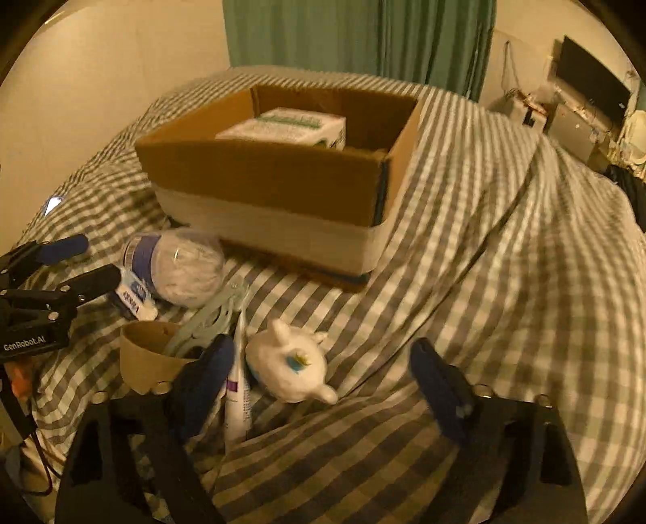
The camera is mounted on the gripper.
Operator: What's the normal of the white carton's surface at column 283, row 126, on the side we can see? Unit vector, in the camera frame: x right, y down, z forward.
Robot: [-0.02, -0.59, -0.80]
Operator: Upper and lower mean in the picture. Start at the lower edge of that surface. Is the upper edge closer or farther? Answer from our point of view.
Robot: Farther.
